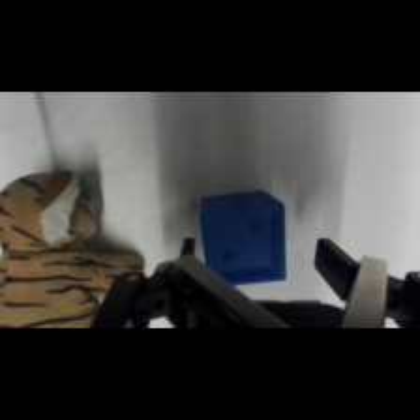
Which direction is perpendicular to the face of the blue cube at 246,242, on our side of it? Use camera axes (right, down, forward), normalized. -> x=0.03, y=0.20, z=-0.98
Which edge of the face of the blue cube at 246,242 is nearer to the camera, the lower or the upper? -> The upper edge
